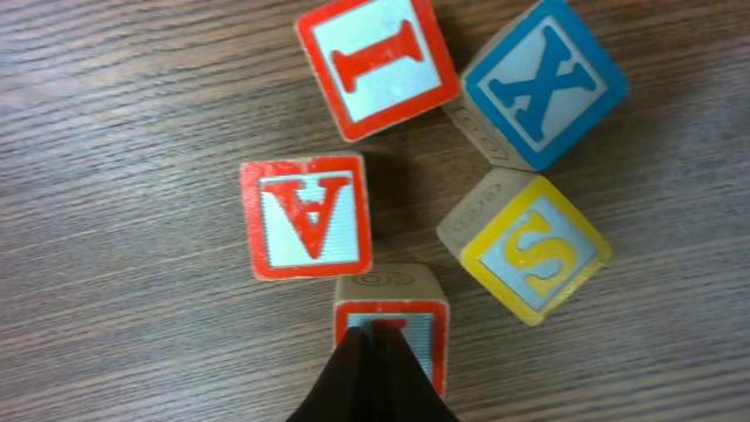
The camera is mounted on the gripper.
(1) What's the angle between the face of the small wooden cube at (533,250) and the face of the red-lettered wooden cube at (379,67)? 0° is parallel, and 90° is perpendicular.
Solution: 1°
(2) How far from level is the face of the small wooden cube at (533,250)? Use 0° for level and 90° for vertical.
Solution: 1°
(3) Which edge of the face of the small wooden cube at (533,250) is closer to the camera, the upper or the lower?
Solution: The upper edge
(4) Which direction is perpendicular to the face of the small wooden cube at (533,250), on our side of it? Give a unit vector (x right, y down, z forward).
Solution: [0.02, 0.18, -0.98]
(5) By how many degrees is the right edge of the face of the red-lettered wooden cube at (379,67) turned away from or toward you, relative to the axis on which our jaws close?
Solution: 2° away from me
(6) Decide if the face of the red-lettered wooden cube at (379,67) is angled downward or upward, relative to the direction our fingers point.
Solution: Upward
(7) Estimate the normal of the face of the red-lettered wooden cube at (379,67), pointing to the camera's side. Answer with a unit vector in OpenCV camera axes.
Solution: [0.03, 0.19, -0.98]
